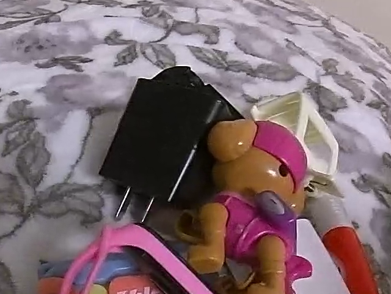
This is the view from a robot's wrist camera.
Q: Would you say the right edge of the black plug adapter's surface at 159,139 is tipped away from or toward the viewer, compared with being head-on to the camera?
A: Toward
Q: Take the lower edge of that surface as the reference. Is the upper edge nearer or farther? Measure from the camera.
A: Farther
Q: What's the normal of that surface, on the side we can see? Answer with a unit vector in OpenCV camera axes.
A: [-0.25, -0.31, -0.92]
